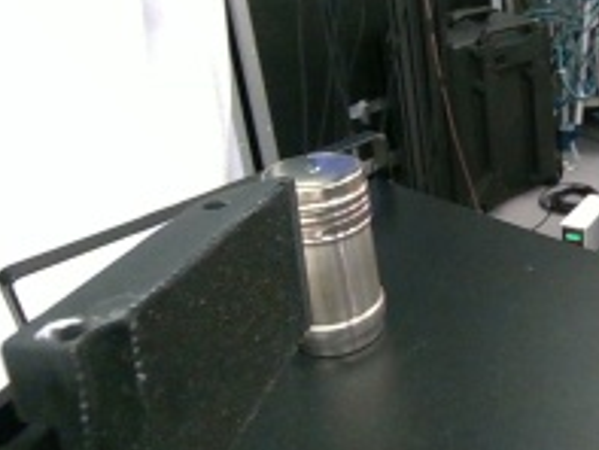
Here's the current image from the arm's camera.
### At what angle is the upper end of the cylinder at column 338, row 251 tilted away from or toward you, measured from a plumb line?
away by 2 degrees

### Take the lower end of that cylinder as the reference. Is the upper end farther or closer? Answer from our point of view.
closer

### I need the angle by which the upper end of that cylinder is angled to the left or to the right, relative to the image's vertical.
left by 9 degrees

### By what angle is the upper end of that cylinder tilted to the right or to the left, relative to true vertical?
right by 1 degree

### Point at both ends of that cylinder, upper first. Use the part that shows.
column 323, row 152 and column 354, row 352

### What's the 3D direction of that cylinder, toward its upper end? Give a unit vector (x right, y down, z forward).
(-0.16, -0.90, -0.41)

